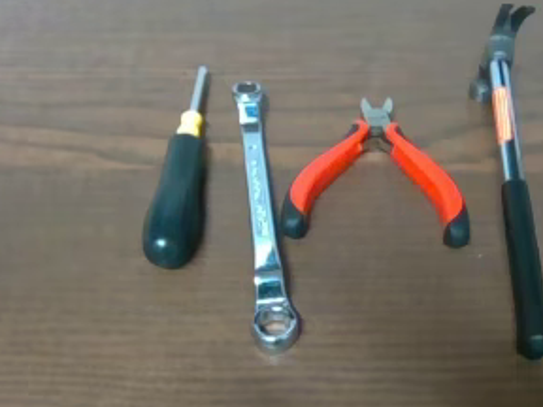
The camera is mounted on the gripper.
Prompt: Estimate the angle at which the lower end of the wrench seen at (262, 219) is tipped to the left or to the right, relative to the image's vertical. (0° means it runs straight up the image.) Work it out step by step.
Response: Ends: lower (278, 351); upper (246, 81)
Result: 7 degrees right

